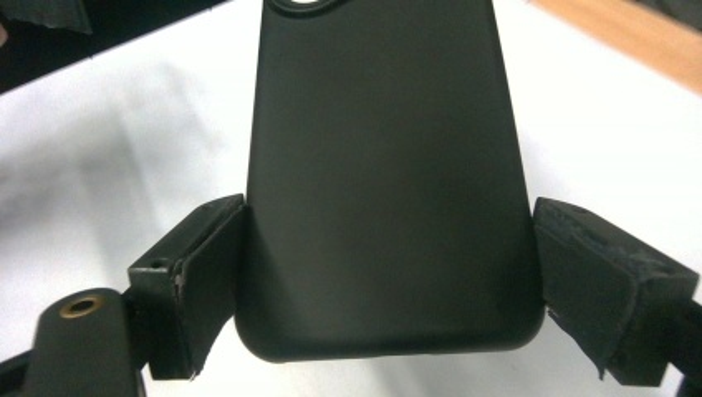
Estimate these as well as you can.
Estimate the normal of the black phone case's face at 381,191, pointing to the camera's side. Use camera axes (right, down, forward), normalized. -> x=-0.08, y=-0.24, z=-0.97
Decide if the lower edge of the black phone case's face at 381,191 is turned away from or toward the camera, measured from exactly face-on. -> Toward.
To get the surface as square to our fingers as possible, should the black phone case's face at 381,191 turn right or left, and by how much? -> Turn it 6° right.
